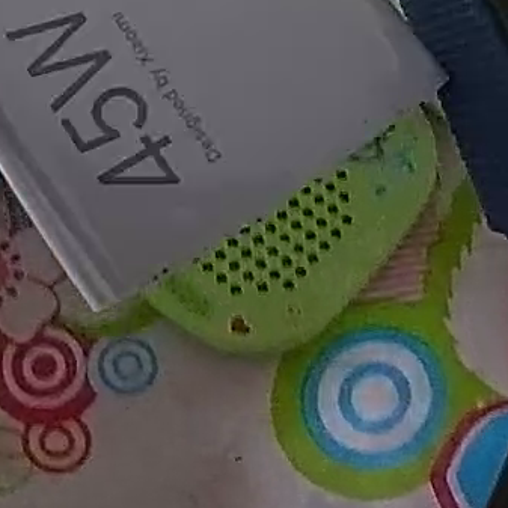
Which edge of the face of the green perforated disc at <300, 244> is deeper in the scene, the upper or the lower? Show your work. Normal (right, down, forward): (0.08, -0.18, -0.98)
Result: The upper edge
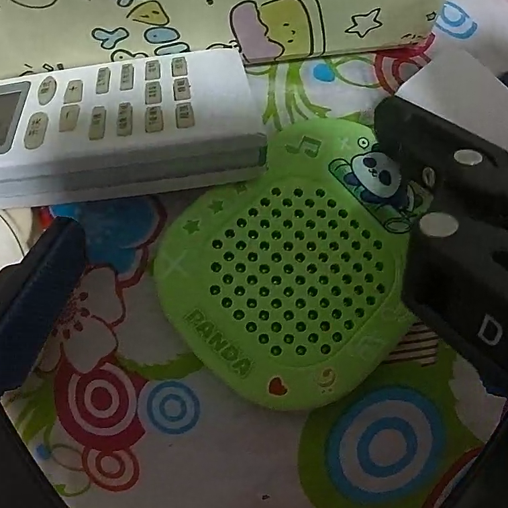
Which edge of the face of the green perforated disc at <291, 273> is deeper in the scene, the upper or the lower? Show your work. Normal (right, down, forward): (0.04, -0.22, -0.97)
Result: The upper edge
